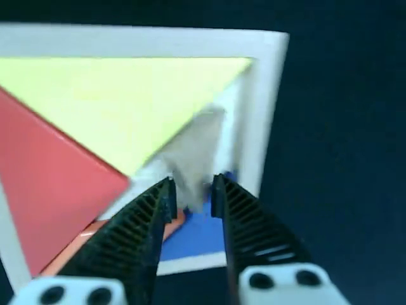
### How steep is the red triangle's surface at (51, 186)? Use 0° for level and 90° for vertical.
1 degree

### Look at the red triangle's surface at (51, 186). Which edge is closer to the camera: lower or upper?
upper

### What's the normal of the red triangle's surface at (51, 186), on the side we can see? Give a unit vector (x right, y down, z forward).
(0.27, 0.44, -0.85)

